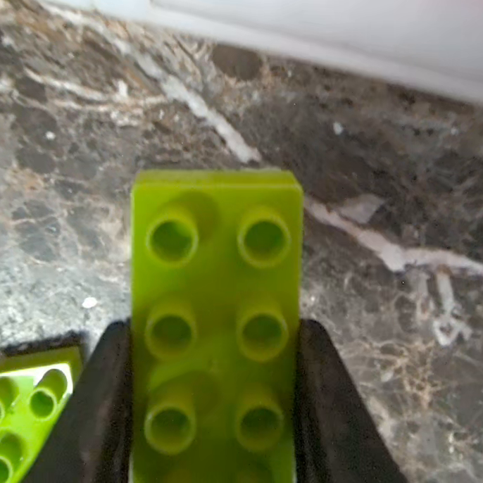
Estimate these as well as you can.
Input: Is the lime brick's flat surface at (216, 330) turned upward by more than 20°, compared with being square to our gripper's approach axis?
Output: Yep
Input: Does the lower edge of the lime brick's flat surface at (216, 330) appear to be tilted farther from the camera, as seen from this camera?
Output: Yep
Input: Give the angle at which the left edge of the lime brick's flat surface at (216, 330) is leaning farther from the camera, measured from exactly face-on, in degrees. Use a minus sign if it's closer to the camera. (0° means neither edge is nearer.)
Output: -3
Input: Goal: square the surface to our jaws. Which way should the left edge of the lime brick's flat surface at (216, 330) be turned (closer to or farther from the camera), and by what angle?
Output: Turn it 1° farther from the camera
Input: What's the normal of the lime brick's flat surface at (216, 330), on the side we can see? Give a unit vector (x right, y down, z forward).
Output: [0.10, 0.27, -0.96]
